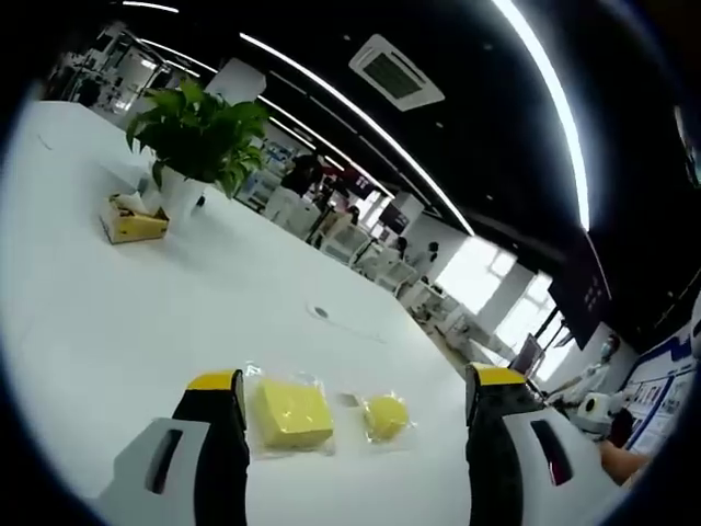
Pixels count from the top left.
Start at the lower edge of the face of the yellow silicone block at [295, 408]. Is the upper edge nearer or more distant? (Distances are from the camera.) More distant
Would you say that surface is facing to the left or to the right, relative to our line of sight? Right
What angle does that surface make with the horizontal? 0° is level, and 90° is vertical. 2°
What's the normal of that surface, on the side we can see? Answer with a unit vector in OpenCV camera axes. x=0.57, y=-0.81, z=-0.17
